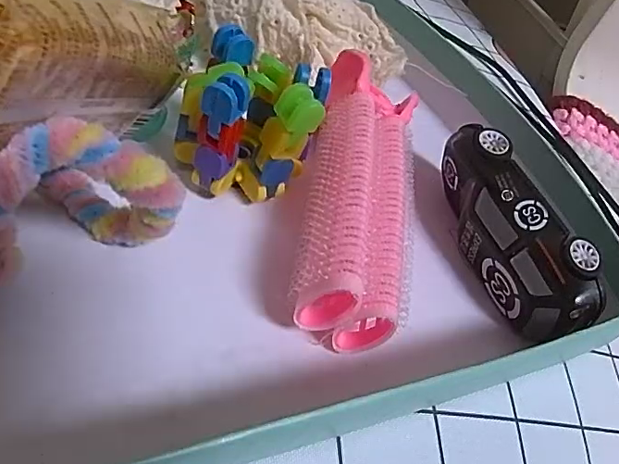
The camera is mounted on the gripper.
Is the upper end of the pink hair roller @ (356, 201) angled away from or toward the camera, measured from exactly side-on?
away from the camera
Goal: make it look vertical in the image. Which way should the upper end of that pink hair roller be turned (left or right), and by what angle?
turn it left by 3°
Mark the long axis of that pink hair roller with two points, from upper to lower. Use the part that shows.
(359, 51) and (342, 351)
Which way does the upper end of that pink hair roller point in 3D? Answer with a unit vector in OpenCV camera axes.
(0.12, -0.73, 0.67)
